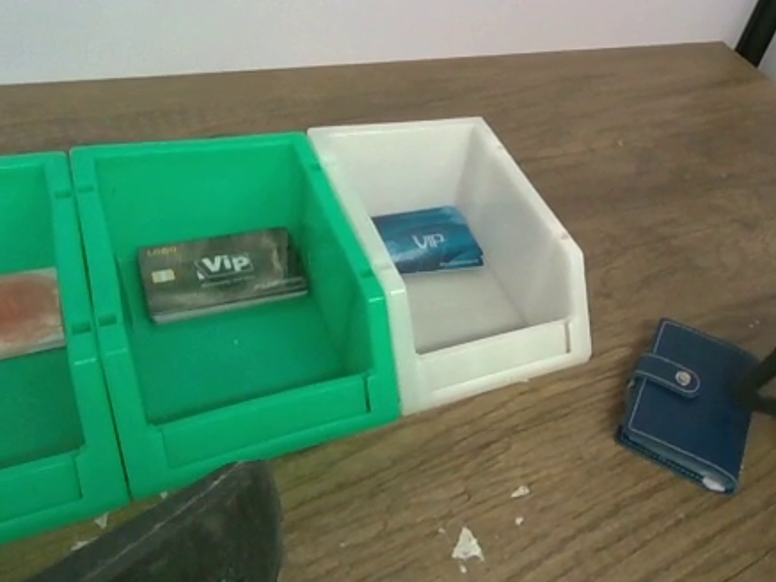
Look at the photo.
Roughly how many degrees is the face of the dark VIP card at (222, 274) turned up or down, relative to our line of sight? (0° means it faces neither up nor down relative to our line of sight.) 37 degrees up.
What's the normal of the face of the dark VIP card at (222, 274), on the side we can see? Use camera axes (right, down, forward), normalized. x=0.09, y=-0.58, z=-0.81
